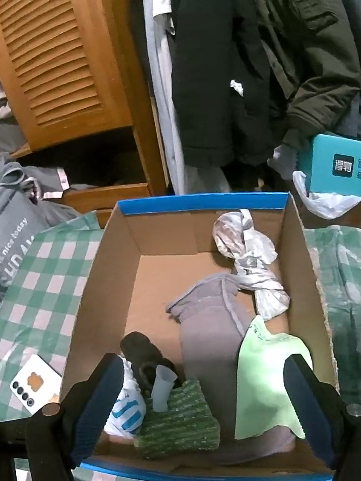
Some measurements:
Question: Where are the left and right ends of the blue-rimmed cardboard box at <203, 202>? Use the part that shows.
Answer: <117, 209> and <289, 201>

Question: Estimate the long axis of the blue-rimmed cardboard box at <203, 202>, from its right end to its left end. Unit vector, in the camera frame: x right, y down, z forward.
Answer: [-0.98, 0.04, 0.21]

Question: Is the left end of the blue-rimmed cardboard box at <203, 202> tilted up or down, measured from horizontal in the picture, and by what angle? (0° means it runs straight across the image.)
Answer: 3 deg down

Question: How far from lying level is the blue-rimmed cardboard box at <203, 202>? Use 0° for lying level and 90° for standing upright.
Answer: 1 deg

